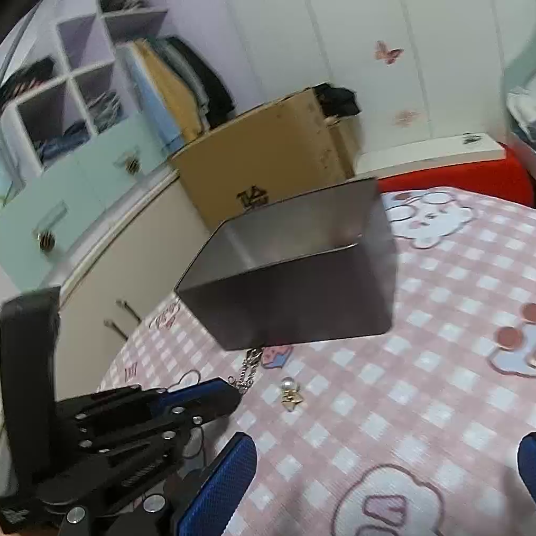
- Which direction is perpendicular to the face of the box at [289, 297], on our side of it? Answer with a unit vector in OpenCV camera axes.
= (-0.32, 0.63, -0.71)
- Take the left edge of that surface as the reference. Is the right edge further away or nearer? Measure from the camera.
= nearer
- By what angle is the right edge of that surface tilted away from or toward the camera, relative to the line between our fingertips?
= 4 deg toward the camera
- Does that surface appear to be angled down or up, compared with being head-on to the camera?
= down
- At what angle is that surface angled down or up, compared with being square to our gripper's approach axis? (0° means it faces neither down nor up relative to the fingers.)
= 37 deg down
